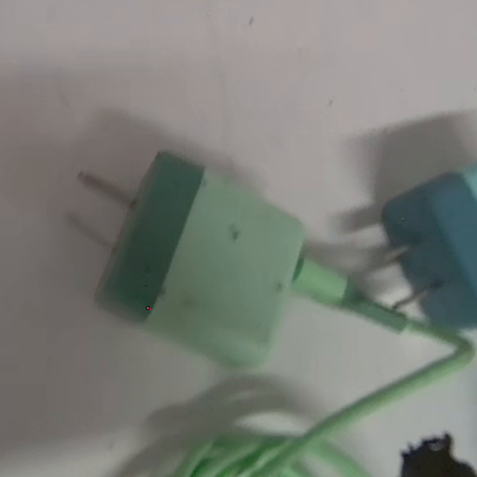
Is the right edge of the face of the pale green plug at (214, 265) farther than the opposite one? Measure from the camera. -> Yes.
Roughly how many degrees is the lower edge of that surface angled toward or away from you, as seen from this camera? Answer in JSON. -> {"direction": "toward", "degrees": 7}
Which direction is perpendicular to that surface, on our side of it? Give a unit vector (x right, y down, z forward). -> [0.37, -0.16, -0.91]
